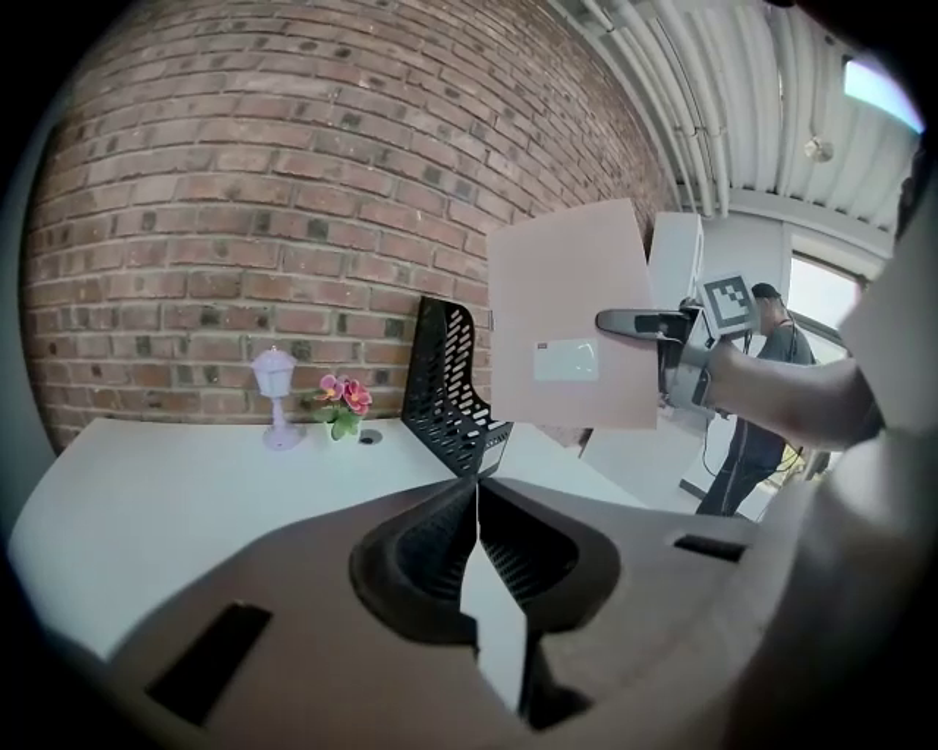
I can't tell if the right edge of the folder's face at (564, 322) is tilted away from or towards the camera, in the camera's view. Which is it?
towards

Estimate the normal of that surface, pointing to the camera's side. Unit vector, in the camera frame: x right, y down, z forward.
(-0.59, 0.01, -0.81)

